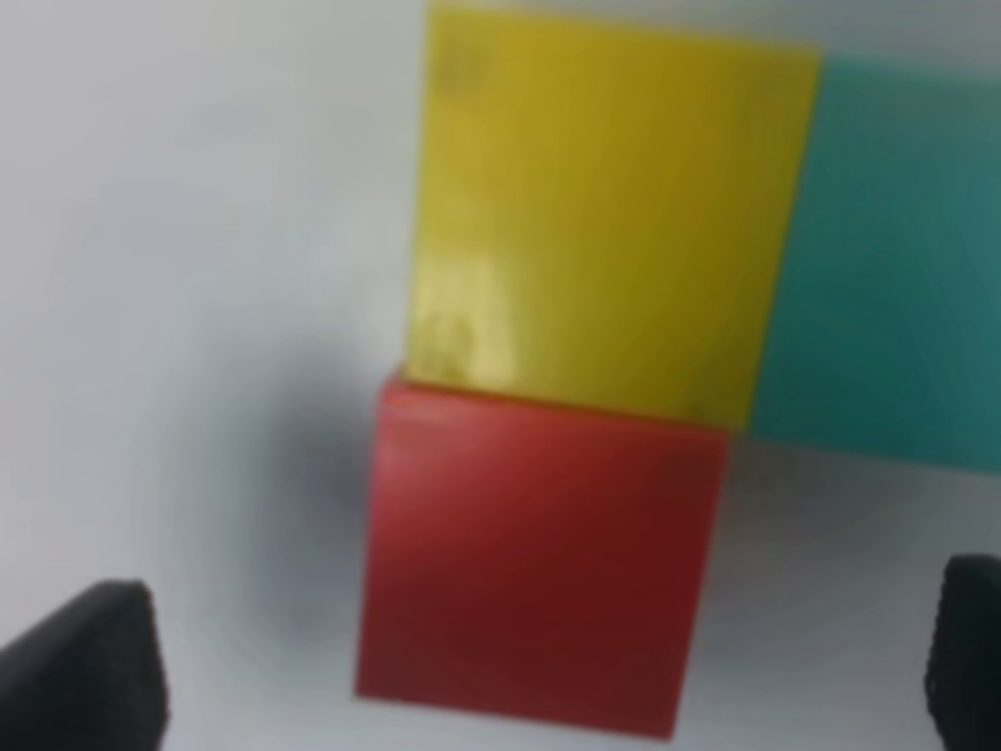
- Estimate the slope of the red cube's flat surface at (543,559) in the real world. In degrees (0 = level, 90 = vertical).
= 2°.
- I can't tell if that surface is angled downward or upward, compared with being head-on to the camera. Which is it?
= Down.
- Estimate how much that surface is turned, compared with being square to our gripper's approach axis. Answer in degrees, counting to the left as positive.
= 6
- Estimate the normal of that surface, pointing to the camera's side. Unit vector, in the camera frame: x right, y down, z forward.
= (-0.08, 0.18, -0.98)
